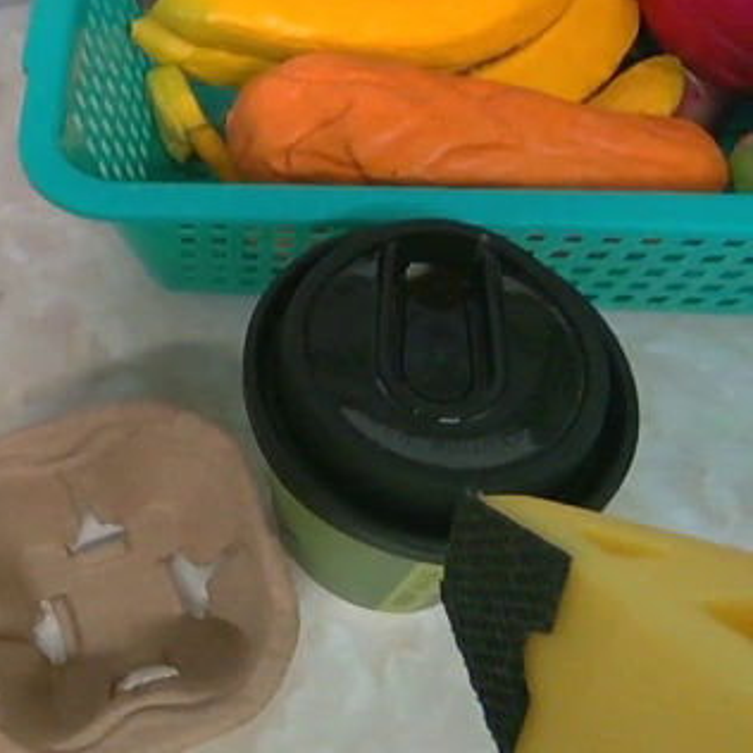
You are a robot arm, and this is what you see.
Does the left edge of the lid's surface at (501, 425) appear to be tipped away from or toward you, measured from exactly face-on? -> toward
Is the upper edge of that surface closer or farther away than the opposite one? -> farther away
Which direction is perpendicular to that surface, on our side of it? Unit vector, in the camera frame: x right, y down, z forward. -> [0.12, -0.47, -0.87]
